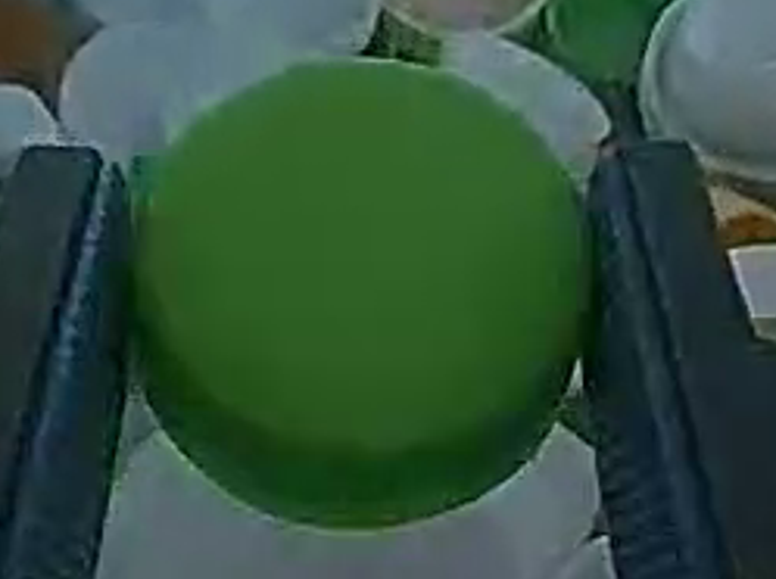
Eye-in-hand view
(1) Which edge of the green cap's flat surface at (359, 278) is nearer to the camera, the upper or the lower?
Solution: Lower
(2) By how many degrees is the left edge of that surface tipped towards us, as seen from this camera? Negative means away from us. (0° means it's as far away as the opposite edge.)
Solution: -1
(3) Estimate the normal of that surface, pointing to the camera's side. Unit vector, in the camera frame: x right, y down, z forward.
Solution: [0.00, -0.40, -0.92]
